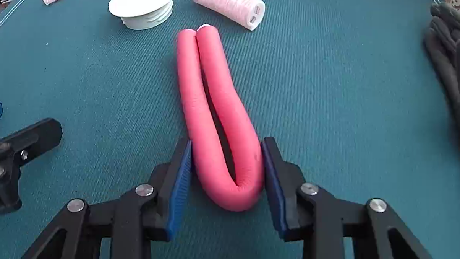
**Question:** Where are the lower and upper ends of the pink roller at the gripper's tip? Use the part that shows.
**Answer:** [242, 210] and [192, 27]

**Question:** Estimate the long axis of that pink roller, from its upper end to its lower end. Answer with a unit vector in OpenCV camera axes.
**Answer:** [0.26, 0.88, -0.40]

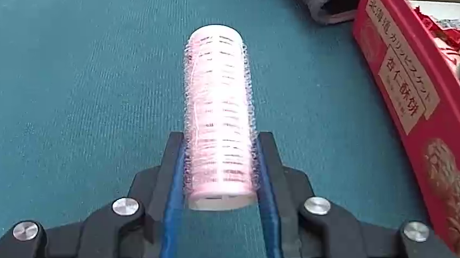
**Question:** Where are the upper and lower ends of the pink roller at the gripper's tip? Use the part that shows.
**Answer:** [217, 25] and [222, 210]

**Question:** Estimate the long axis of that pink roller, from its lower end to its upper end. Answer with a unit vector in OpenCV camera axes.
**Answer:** [-0.04, -0.89, 0.46]

